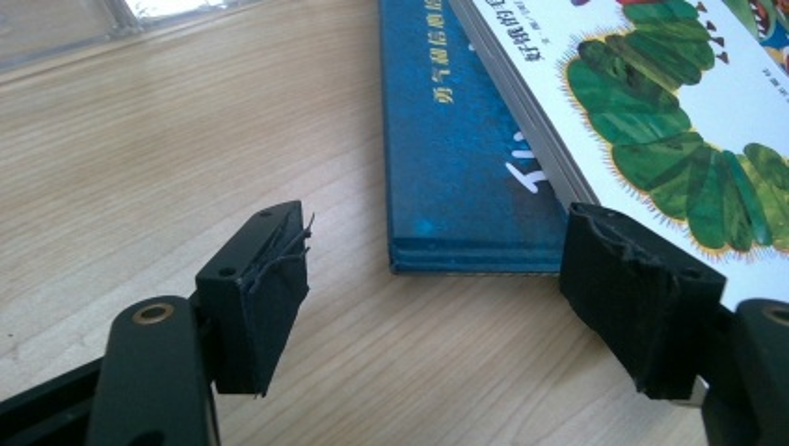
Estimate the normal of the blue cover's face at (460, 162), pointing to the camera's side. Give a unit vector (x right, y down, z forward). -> [0.20, -0.33, -0.92]
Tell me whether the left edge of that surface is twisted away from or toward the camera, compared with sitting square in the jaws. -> toward
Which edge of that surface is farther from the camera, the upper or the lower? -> upper
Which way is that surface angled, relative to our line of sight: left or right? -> right
